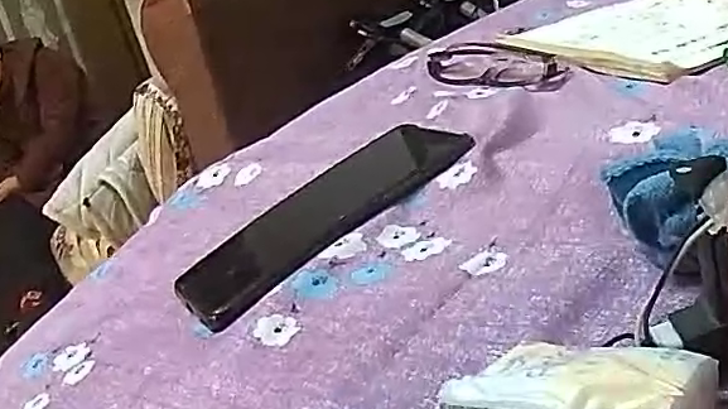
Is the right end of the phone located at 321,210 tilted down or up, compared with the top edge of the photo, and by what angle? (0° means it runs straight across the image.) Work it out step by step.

Ends: right 463,120; left 188,312
Result: up by 35°

